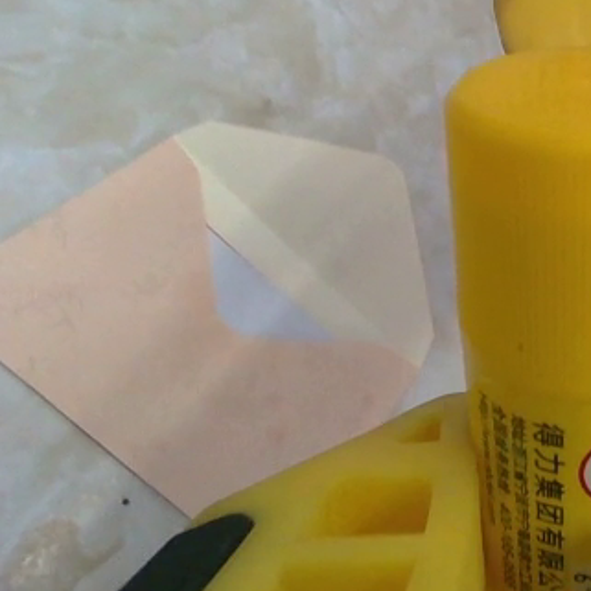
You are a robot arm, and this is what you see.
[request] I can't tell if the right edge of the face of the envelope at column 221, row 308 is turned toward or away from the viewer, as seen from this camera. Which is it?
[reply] away
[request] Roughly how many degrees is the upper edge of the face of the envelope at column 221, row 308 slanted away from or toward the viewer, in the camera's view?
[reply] 20° away
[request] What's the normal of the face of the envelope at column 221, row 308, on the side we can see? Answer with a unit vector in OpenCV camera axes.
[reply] x=0.34, y=-0.34, z=-0.88
